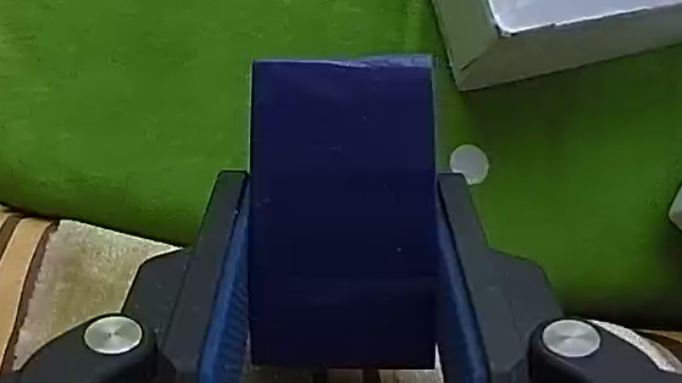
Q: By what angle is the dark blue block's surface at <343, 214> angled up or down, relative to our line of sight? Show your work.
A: Normal (right, down, forward): x=-0.02, y=0.02, z=-1.00
Result: 3 deg down.
